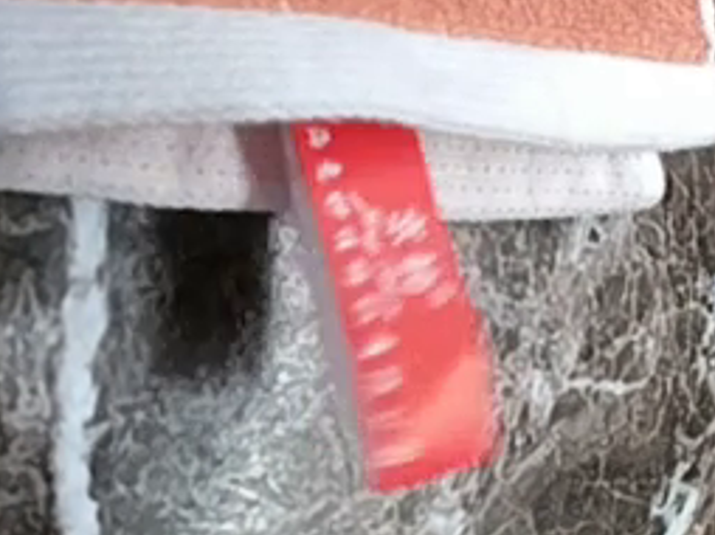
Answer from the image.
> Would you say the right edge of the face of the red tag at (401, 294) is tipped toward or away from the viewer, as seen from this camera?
Away from the viewer
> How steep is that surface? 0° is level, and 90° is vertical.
19°
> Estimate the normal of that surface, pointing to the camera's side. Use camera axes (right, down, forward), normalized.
[0.22, -0.13, -0.97]
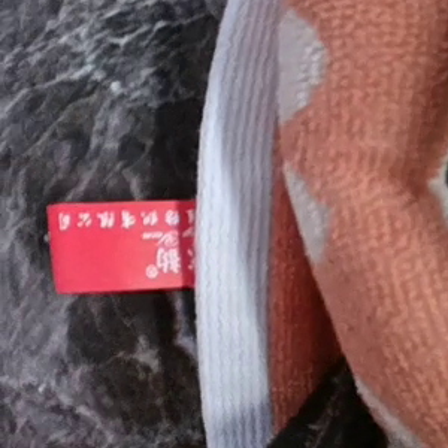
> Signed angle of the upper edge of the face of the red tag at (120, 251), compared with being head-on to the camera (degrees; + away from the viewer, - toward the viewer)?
-7
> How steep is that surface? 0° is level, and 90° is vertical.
1°
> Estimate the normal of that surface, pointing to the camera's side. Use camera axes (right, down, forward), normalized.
[0.01, 0.06, -1.00]
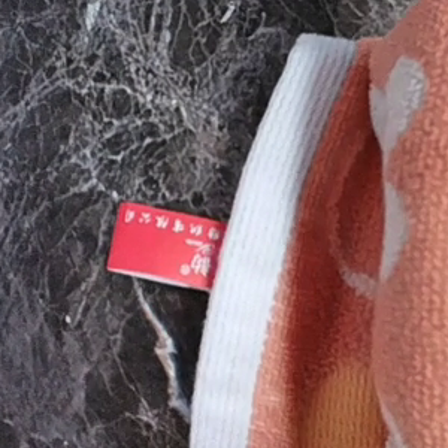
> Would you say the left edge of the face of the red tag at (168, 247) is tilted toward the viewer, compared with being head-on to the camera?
No
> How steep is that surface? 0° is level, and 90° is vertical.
6°
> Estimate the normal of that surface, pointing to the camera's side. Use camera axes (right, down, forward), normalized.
[-0.18, 0.00, -0.98]
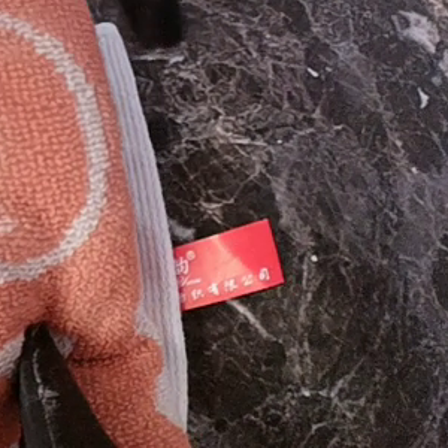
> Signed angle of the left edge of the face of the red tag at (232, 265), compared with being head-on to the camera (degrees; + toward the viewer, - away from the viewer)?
12
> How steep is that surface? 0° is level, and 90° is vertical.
7°
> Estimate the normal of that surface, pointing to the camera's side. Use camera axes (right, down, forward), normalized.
[0.19, -0.09, -0.98]
